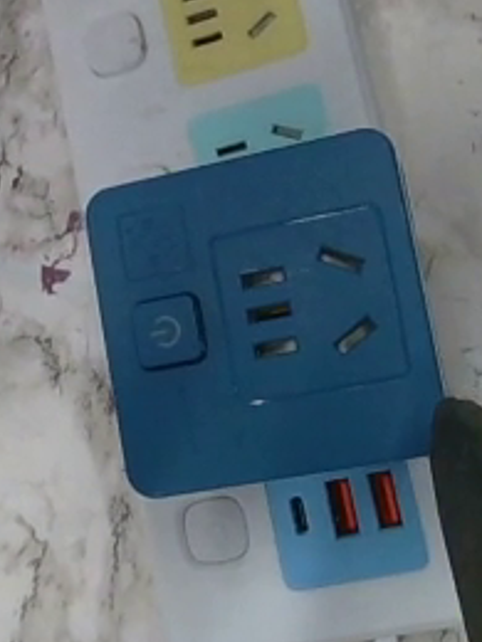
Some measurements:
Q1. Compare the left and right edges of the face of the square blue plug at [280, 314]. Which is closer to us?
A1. the right edge

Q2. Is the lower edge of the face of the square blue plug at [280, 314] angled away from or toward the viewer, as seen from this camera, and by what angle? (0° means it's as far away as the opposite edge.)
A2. toward the viewer by 3°

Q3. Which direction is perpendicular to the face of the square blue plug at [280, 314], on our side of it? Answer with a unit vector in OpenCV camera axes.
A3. (-0.19, -0.05, -0.98)

